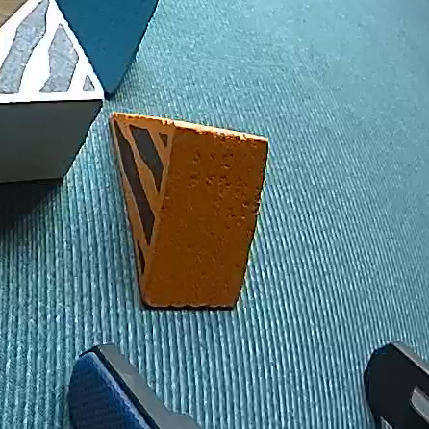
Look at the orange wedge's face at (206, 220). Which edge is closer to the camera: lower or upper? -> upper
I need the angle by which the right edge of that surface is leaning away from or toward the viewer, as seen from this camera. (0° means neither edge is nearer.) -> away by 33°
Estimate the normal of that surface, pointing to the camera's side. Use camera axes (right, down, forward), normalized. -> [0.54, 0.21, -0.81]
